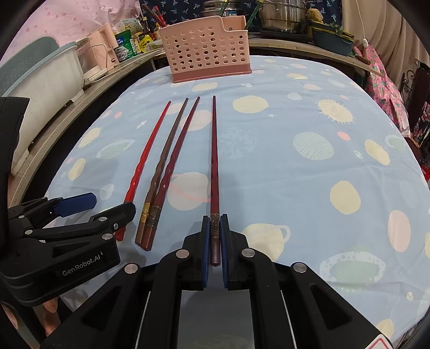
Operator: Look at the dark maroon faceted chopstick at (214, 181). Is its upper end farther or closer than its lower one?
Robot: farther
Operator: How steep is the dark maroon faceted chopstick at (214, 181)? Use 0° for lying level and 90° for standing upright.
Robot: 1 degree
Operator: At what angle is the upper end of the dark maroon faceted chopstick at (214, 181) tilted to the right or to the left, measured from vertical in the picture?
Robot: 1 degree to the left
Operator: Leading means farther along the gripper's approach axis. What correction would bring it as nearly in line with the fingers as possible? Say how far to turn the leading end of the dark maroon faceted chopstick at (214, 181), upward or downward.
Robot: turn it 38 degrees downward
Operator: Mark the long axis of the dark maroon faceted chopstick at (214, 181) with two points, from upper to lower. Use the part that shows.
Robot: (214, 95) and (215, 266)
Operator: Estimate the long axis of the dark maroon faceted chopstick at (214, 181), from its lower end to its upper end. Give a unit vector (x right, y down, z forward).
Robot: (-0.01, -0.78, 0.63)
